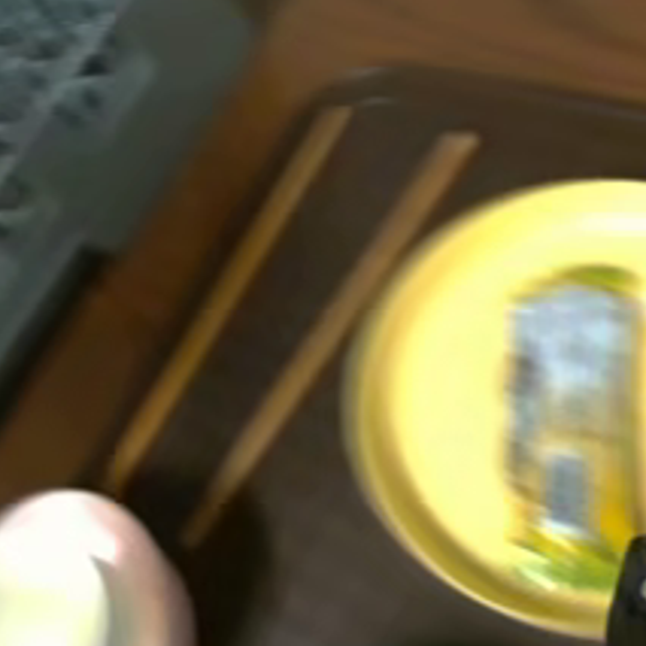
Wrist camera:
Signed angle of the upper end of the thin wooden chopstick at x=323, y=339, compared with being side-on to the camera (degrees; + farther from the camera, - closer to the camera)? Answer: 8
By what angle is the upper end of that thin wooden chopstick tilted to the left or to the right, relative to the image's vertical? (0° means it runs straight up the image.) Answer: 34° right
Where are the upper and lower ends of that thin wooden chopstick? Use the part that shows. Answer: x=466, y=130 and x=184, y=542
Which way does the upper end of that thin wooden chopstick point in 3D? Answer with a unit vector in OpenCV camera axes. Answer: [0.55, -0.82, 0.14]
